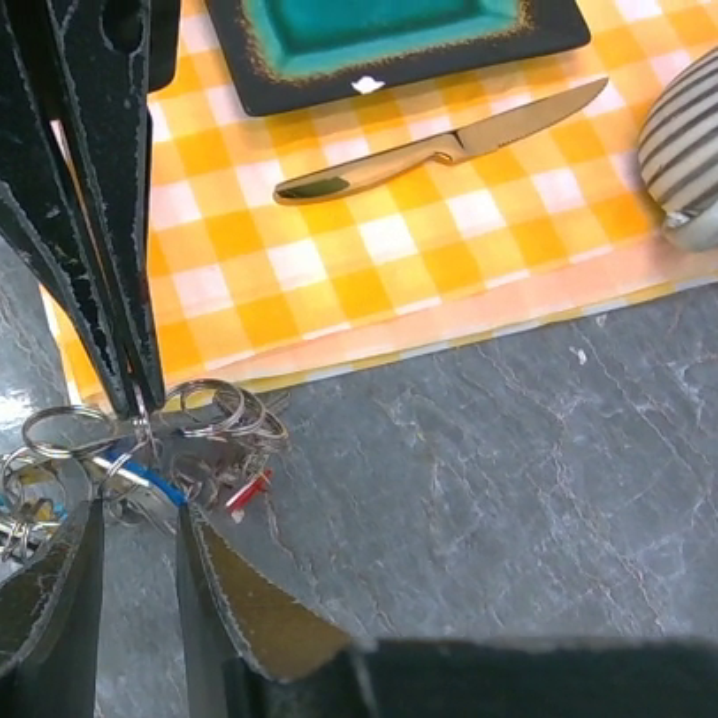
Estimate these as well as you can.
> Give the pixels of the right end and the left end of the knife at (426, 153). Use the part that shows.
(609, 94) and (275, 201)
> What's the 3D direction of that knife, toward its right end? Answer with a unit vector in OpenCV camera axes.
(0.85, -0.31, 0.43)
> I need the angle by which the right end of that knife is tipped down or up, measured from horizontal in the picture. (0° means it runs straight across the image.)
18 degrees up
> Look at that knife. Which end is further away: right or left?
right
